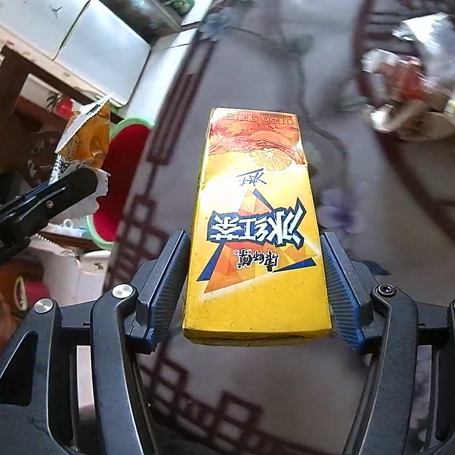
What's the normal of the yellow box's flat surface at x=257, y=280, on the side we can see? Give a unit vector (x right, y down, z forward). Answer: (0.02, -0.47, -0.88)
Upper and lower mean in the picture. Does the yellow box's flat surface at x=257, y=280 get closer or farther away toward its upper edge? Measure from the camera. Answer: Farther away
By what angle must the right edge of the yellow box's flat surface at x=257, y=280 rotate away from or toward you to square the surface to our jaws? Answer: Turn it 5° toward me
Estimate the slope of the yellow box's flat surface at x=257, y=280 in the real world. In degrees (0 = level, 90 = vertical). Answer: 36°
